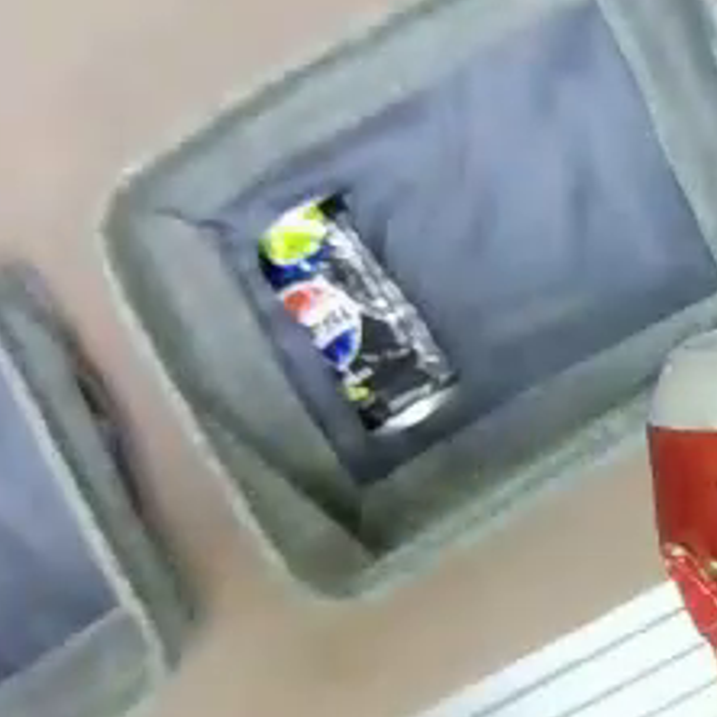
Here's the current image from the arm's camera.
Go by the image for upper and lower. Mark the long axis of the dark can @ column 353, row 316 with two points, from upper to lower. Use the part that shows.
column 287, row 210 and column 423, row 421
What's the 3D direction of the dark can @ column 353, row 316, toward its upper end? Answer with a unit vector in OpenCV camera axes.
x=-0.57, y=-0.81, z=-0.13
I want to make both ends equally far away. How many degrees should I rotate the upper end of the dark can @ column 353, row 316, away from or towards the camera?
Turn it away from the camera by 6 degrees
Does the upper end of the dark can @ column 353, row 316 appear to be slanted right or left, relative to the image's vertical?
Left
